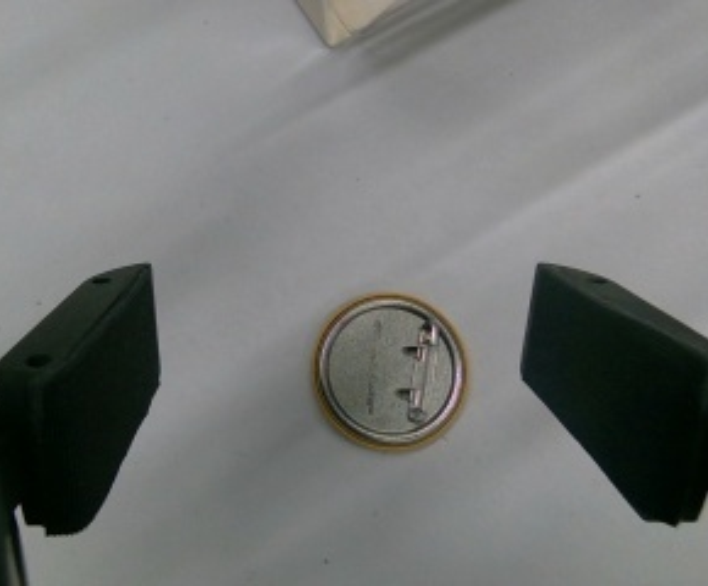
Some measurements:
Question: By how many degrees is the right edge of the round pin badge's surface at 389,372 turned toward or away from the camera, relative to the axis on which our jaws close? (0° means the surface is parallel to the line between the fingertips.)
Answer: 0°

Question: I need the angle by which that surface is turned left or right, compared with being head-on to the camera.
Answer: Right by 9°

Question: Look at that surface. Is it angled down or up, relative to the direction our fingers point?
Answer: Up

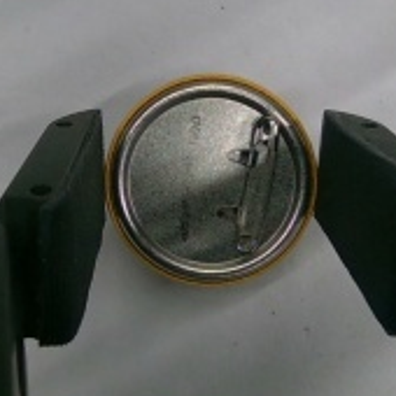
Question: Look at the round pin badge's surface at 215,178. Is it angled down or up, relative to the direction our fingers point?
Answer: Up

